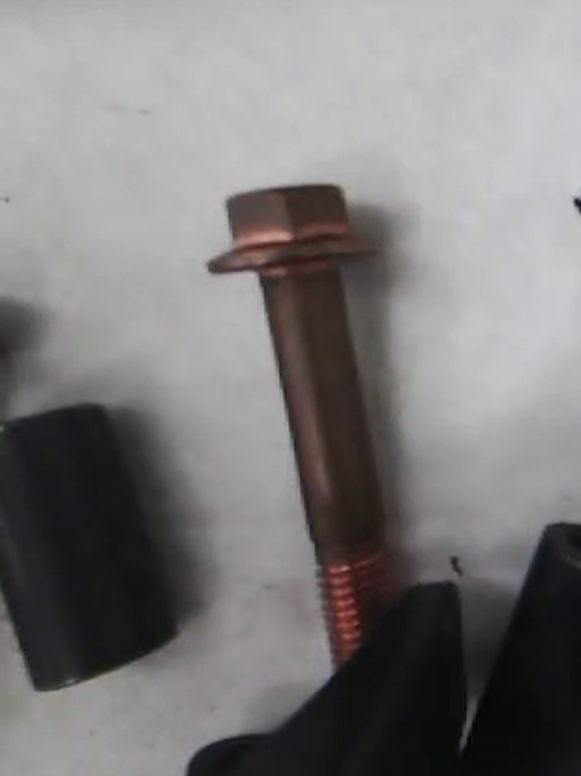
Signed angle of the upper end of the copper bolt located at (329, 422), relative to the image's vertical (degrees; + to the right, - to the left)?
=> -11
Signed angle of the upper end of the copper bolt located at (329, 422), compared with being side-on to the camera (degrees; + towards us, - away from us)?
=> 4
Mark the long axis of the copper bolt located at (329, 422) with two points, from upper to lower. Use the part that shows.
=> (281, 187) and (374, 656)
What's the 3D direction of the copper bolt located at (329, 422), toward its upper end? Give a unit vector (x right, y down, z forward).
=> x=-0.19, y=-0.98, z=-0.03
